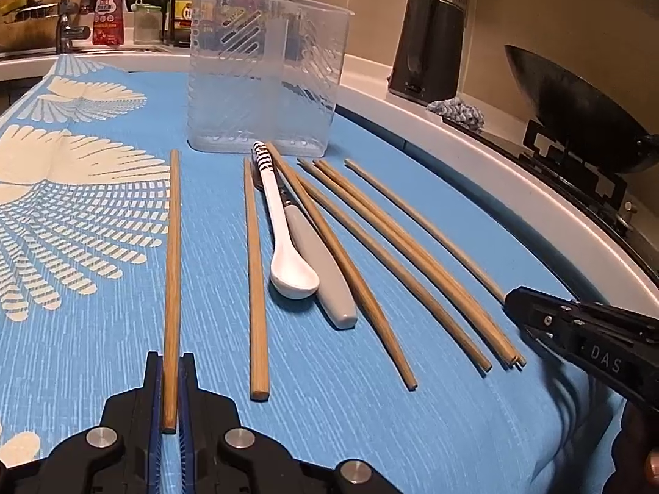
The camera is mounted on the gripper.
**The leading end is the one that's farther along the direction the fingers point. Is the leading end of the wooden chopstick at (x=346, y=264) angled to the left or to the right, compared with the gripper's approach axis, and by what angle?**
4 degrees to the left

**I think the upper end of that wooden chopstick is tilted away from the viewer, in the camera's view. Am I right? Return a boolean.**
True

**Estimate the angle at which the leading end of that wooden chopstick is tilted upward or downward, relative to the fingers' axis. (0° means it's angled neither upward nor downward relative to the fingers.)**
25 degrees upward

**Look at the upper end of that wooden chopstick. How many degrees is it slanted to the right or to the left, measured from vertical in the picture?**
31 degrees to the left

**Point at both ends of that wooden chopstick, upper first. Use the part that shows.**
(x=265, y=145) and (x=413, y=390)

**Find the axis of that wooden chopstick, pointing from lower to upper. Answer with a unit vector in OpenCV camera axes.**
x=-0.38, y=-0.60, z=0.71

